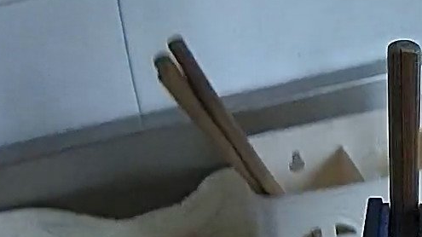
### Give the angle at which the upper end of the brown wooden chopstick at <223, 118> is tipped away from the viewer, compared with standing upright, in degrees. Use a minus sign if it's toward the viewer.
-7

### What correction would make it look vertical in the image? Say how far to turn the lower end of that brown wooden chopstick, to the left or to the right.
Turn it left by 34 deg

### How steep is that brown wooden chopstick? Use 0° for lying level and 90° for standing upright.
68 deg

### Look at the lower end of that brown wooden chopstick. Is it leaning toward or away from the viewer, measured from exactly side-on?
Away

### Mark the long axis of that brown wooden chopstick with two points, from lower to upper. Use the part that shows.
<278, 197> and <171, 38>

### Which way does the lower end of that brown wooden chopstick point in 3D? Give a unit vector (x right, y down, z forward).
x=0.48, y=0.68, z=0.55

